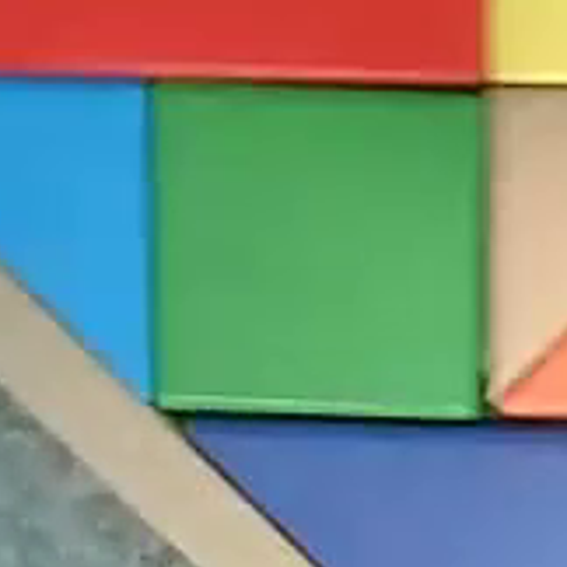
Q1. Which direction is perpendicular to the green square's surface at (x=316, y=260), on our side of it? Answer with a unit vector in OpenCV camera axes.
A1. [-0.21, 0.13, -0.97]

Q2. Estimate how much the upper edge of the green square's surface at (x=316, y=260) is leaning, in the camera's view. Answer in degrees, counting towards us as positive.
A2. 7

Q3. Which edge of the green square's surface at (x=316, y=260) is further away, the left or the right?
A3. left

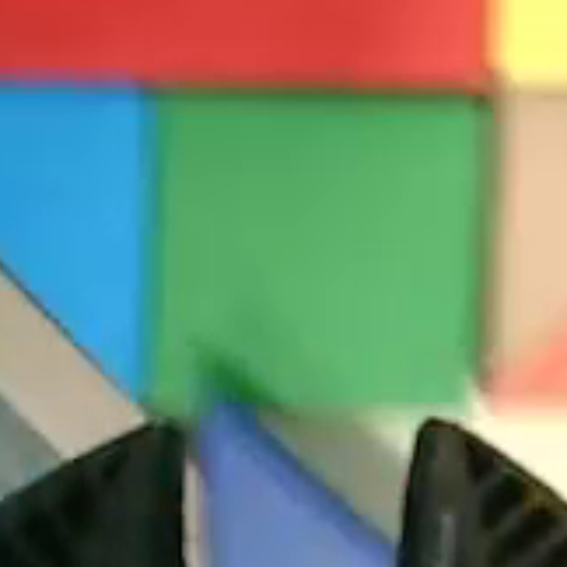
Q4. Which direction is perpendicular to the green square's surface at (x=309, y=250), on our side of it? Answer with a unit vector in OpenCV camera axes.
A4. [-0.02, 0.14, -0.99]

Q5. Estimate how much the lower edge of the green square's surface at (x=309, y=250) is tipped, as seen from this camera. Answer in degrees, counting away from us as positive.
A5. 7

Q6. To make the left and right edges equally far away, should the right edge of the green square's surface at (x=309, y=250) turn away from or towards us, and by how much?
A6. 0°

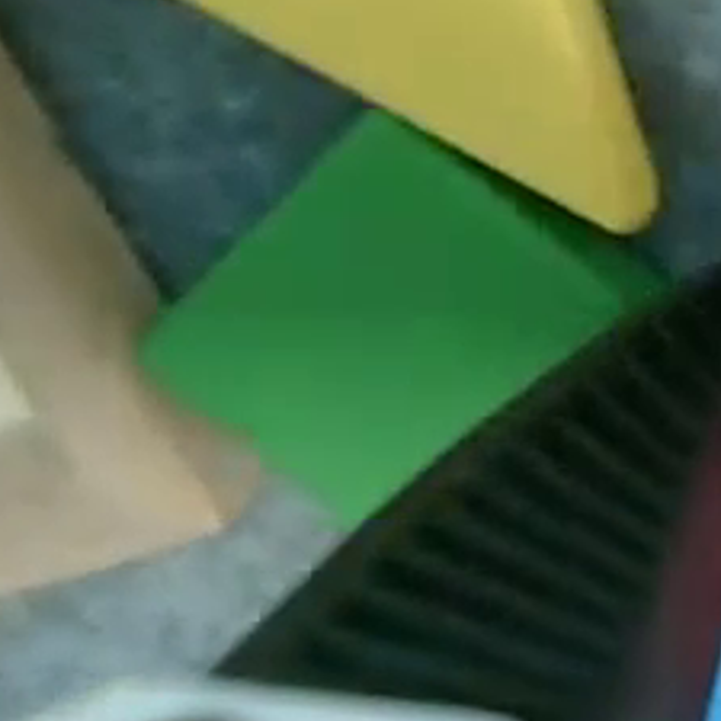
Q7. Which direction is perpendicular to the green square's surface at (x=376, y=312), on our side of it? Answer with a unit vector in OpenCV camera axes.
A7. [-0.36, 0.53, -0.77]

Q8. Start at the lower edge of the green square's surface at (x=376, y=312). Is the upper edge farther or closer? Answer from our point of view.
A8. closer

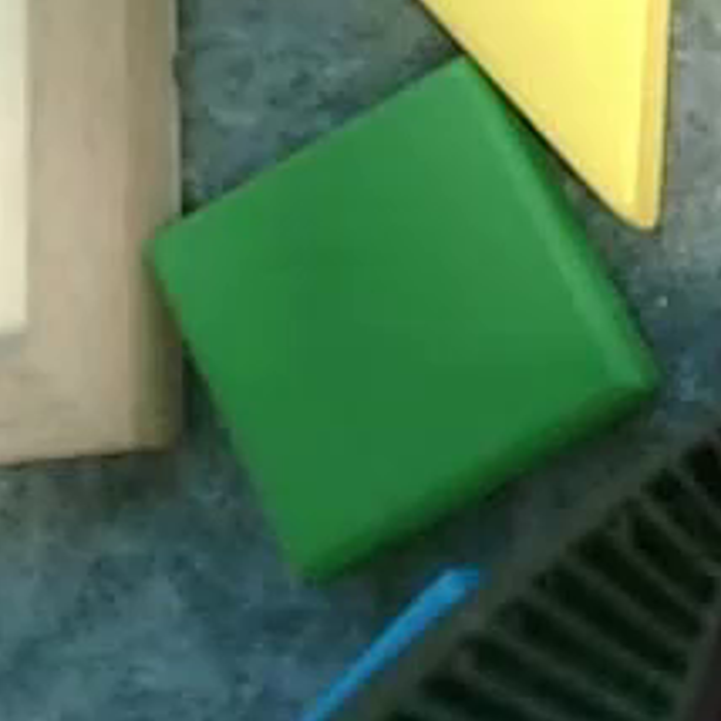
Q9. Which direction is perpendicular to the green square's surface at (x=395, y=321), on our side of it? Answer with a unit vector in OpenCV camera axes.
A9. [-0.44, -0.06, -0.89]

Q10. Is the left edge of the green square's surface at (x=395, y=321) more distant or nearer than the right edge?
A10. more distant

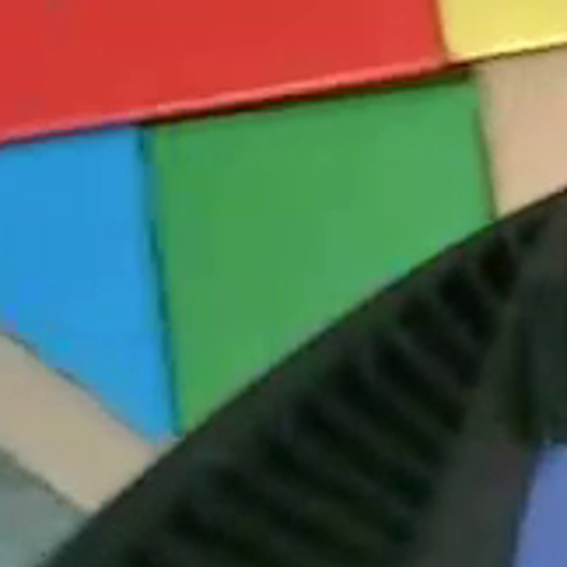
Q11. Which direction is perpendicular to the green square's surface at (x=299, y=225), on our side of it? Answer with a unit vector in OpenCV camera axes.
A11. [-0.24, 0.15, -0.96]

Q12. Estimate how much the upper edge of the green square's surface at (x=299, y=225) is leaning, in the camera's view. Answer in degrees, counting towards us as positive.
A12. 7

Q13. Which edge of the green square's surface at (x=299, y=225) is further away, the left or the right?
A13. left

